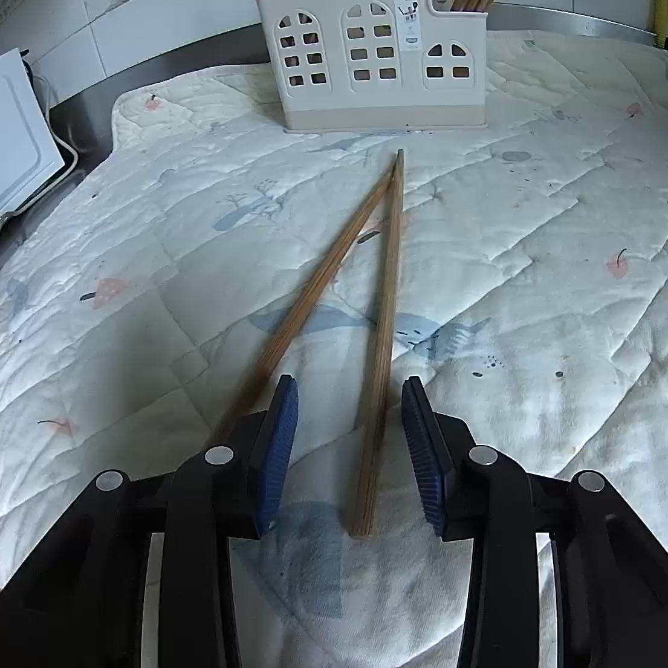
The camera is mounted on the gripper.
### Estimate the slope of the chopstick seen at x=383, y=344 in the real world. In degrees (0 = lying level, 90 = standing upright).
1°

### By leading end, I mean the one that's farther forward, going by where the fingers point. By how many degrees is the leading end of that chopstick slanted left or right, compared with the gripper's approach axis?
Right by 10°

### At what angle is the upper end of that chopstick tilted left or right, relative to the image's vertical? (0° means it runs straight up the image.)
Right by 6°

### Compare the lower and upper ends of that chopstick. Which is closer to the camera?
The lower end

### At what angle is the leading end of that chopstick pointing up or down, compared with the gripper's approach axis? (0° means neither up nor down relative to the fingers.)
Up by 32°

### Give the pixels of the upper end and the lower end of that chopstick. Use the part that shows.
x=400, y=150 and x=359, y=537

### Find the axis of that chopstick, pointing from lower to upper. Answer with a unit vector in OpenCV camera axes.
x=0.17, y=-0.79, z=0.58

